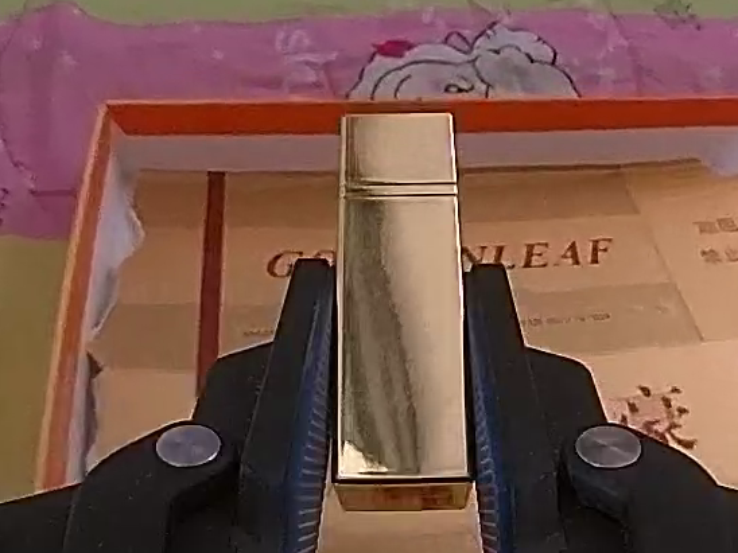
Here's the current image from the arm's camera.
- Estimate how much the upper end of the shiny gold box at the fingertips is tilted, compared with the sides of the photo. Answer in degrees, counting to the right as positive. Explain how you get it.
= Ends: upper 401,113; lower 399,509
Result: 0
